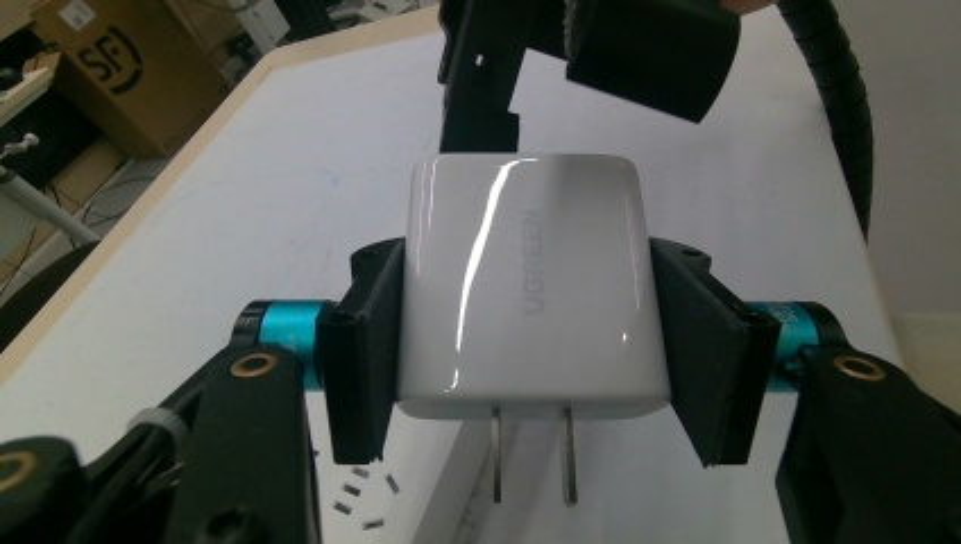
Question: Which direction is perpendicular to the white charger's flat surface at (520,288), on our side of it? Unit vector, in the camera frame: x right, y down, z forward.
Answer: x=-0.04, y=-0.42, z=-0.91

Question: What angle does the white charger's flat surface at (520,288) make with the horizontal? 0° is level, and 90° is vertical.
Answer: 22°.

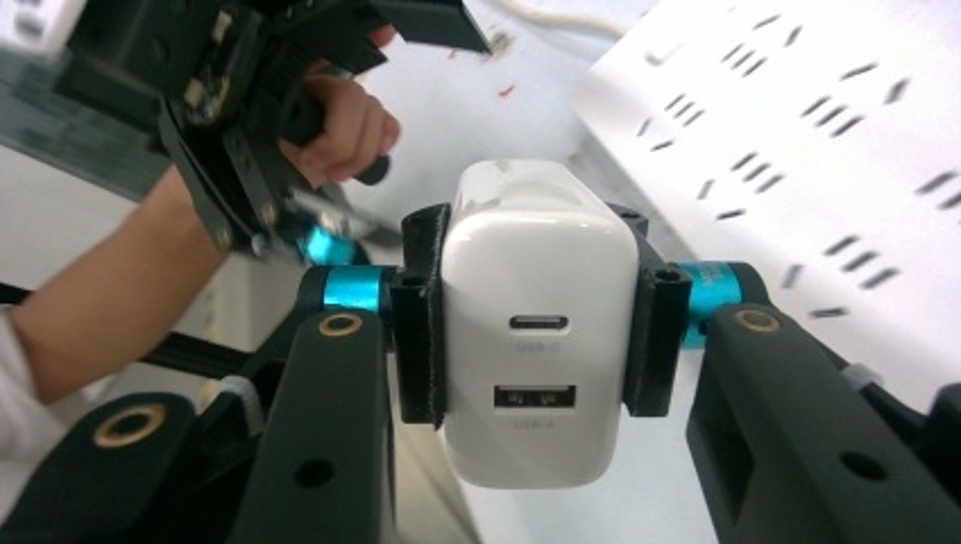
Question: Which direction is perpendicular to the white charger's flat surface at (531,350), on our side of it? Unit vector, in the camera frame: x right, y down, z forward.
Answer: x=-0.02, y=0.34, z=-0.94

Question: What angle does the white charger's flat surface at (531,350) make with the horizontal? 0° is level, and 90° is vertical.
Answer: 60°.

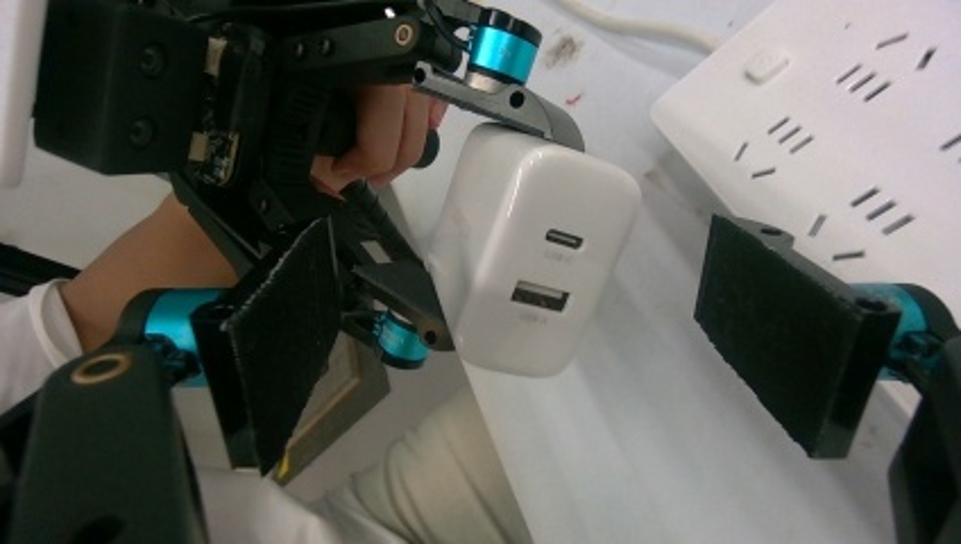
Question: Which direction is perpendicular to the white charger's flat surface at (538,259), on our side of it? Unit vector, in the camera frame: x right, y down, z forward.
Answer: x=0.09, y=0.36, z=-0.93

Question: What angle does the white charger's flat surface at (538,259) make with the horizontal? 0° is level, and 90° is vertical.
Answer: 68°.

